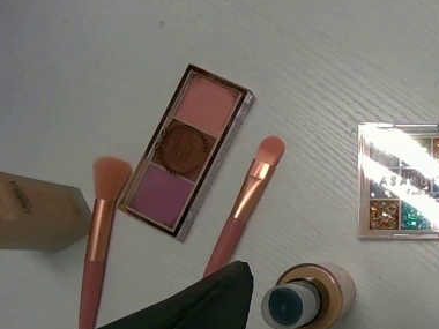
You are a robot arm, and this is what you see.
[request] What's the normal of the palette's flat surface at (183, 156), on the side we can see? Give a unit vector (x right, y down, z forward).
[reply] (-0.41, -0.20, -0.89)
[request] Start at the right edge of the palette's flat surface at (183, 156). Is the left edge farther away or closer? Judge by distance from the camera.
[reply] Farther away.
